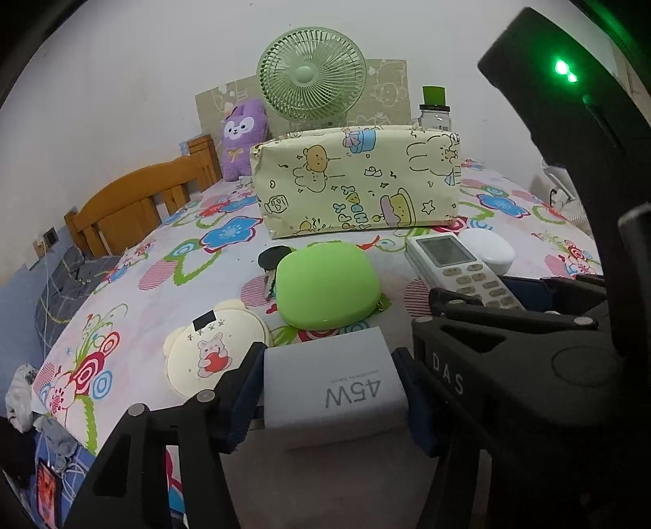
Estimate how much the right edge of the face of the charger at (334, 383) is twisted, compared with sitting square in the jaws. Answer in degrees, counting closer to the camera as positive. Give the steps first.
Normal (right, down, forward): x=-0.14, y=-0.82, z=-0.56
Line between the fingertips: x=1.00, y=0.01, z=0.00
Result: 9
